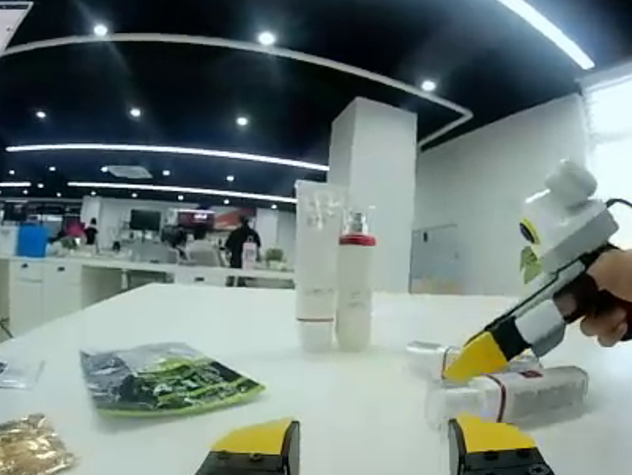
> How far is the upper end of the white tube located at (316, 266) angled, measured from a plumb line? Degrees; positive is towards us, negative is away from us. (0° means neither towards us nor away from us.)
-3
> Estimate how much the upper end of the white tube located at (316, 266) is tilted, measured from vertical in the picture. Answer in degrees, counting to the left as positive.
-3
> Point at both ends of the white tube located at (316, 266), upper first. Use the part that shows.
(321, 181) and (313, 351)
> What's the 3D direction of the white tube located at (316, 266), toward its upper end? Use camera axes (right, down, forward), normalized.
x=0.06, y=-0.99, z=0.12
